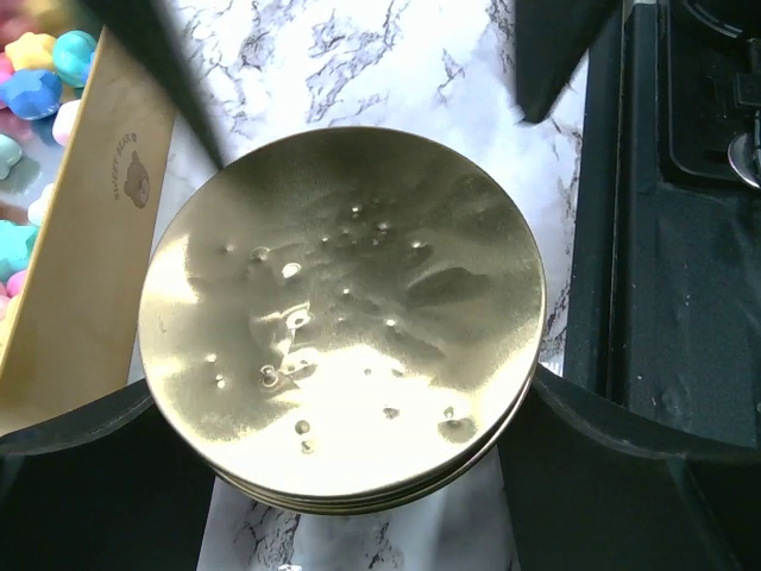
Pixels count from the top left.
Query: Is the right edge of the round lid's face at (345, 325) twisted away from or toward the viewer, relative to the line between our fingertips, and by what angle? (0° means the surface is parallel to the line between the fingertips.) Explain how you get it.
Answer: Normal (right, down, forward): [-0.04, -0.43, -0.90]
Line between the fingertips: [1.00, 0.00, -0.01]
Result: Toward the viewer by 2°
